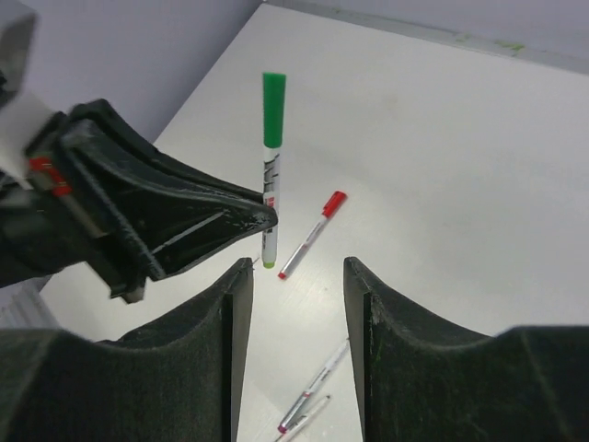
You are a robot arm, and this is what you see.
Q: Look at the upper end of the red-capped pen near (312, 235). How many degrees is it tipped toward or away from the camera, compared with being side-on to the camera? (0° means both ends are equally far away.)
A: 3 degrees away
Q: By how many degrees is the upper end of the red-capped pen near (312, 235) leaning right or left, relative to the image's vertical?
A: 35 degrees right
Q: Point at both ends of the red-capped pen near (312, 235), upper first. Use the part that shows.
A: (343, 192) and (281, 279)
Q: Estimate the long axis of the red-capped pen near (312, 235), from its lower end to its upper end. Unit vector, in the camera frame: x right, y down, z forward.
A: [0.58, -0.81, 0.06]
